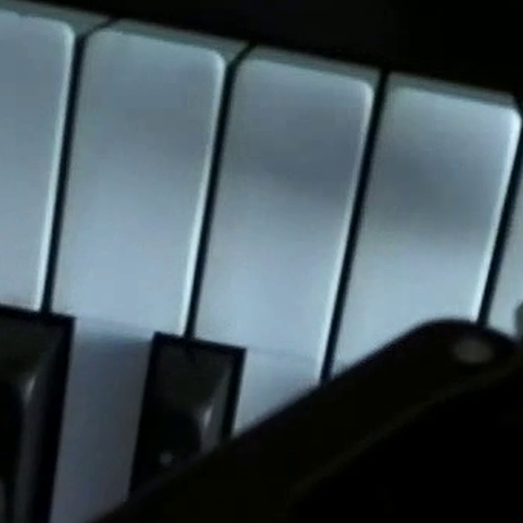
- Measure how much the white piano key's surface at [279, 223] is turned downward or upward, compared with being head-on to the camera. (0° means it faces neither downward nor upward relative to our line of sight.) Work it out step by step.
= Normal (right, down, forward): x=-0.12, y=0.33, z=-0.94
Result: Downward by 17°
